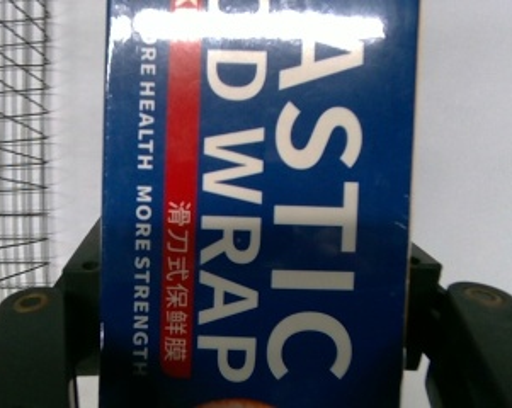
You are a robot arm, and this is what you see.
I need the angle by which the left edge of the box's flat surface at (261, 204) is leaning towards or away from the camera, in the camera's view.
Towards by 7 degrees
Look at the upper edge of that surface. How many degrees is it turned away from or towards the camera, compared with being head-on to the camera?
Towards by 3 degrees
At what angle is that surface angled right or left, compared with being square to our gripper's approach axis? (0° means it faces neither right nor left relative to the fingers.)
Left by 2 degrees
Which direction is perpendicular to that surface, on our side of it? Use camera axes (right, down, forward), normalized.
(0.12, 0.04, -0.99)
